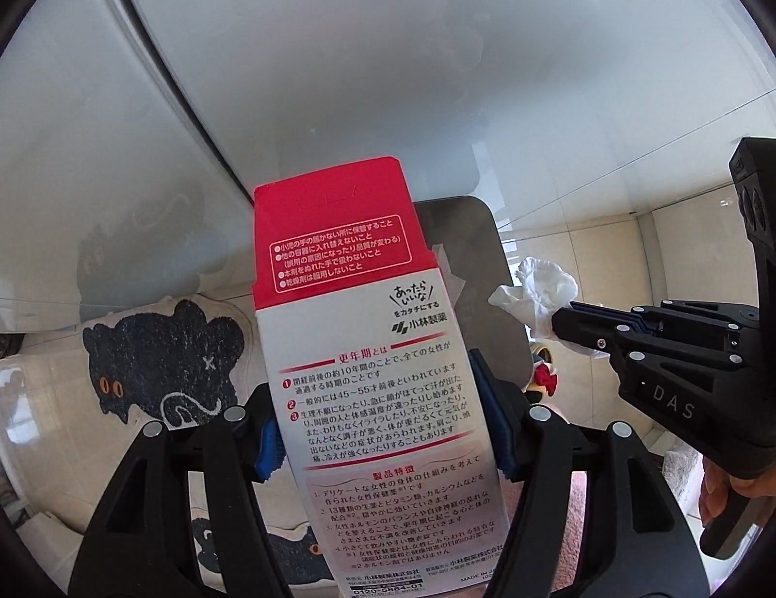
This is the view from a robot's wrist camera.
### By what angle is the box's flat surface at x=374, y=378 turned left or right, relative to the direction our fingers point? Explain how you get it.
Normal (right, down, forward): (0.03, -0.21, -0.98)
Fingers: (-0.01, -0.33, 0.95)
Result: 1 degree right

